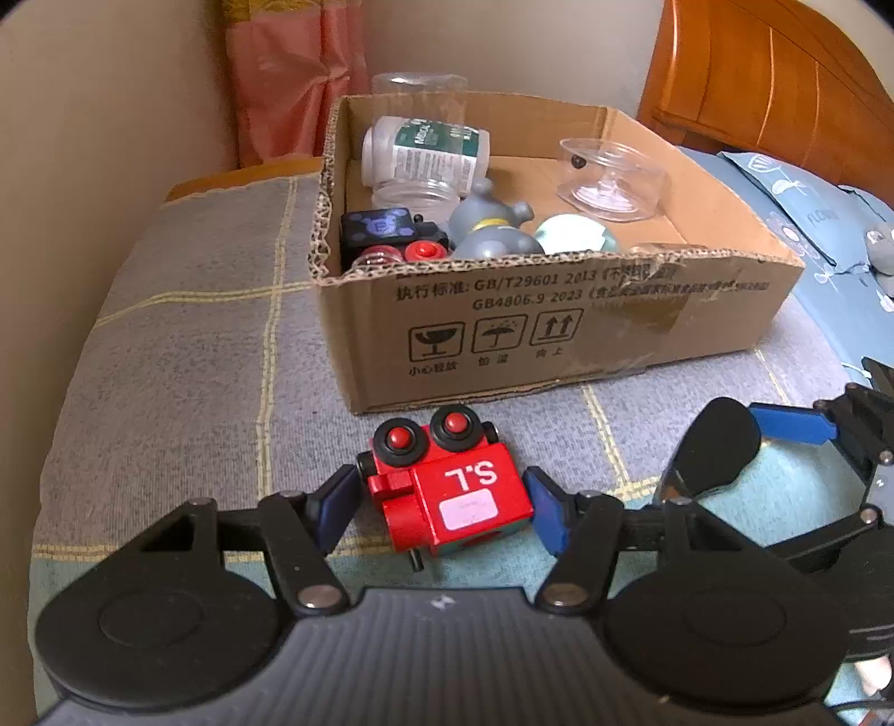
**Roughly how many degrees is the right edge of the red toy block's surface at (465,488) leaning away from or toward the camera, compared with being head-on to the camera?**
6 degrees away from the camera

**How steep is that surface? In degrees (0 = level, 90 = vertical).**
4 degrees

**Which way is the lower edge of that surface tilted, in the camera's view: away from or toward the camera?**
toward the camera

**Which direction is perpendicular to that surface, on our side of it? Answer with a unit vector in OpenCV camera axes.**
x=0.06, y=-0.56, z=-0.83

